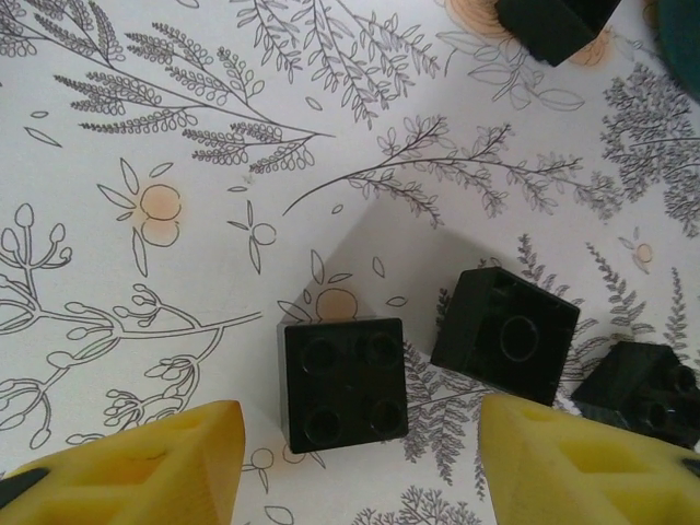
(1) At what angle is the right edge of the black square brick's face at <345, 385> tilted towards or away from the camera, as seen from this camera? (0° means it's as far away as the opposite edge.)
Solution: 13 deg away
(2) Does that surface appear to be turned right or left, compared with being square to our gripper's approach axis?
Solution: Right
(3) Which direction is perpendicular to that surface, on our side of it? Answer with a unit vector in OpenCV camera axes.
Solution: x=0.23, y=-0.08, z=-0.97
